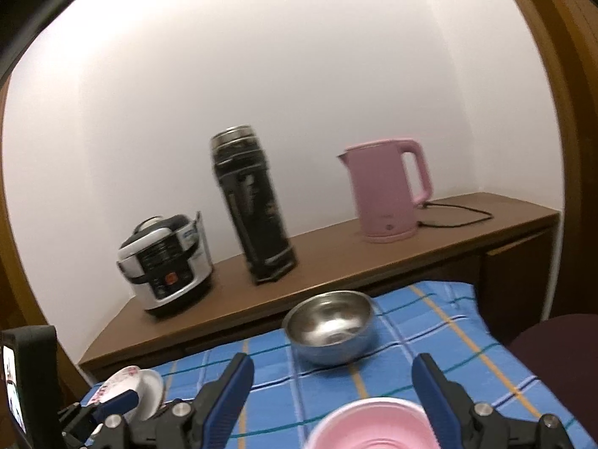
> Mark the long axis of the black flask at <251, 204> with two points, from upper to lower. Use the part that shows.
<225, 129> and <281, 278>
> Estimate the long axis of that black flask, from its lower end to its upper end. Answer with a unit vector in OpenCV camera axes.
(-0.33, -0.92, -0.20)
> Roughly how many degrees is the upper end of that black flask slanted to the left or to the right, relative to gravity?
3° to the left
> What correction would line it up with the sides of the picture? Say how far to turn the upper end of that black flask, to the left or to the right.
turn it 21° to the right
